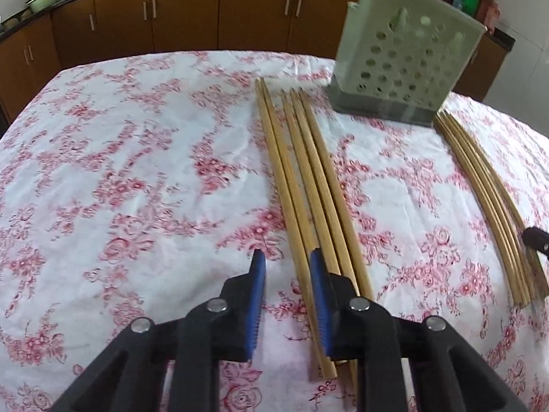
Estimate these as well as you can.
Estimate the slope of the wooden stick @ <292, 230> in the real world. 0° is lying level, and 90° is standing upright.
0°

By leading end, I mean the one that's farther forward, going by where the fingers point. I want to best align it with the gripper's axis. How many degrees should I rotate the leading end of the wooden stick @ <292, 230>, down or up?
turn it 39° down

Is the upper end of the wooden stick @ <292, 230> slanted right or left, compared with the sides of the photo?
left

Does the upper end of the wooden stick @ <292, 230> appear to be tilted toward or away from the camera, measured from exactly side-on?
away

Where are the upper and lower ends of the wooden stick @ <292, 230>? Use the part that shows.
<258, 79> and <327, 379>

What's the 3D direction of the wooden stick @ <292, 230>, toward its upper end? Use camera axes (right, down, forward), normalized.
(-0.16, -0.82, 0.55)

